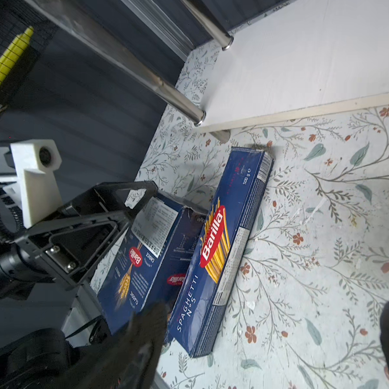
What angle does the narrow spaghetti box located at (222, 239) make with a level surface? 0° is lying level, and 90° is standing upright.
0 deg

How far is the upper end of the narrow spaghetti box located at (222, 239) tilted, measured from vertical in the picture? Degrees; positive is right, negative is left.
19

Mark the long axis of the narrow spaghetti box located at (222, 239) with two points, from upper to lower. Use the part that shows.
(253, 147) and (183, 355)

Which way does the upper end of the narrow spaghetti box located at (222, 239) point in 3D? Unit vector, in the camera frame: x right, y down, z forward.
(0.35, -0.93, 0.07)

